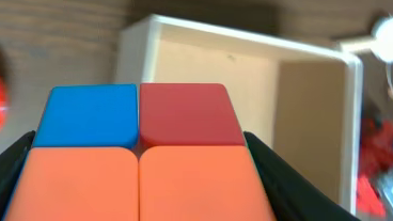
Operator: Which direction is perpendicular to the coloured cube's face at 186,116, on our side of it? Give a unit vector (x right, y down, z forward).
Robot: [0.12, -0.74, -0.66]
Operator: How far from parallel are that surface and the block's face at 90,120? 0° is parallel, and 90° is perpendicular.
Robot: 3 degrees
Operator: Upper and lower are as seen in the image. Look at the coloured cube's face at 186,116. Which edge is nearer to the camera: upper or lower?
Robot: The lower edge
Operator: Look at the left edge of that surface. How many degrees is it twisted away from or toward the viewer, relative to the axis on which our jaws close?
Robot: 0 degrees
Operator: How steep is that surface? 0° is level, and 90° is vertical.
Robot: 55 degrees
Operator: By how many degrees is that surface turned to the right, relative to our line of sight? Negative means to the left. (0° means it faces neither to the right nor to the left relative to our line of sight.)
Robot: 9
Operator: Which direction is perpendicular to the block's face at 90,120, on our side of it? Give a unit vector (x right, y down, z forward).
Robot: [0.08, -0.73, -0.68]
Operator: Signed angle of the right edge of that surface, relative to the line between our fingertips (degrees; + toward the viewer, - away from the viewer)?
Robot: 2
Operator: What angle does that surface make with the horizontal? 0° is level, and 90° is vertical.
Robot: 55 degrees
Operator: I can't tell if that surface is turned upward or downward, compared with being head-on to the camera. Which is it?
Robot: Upward
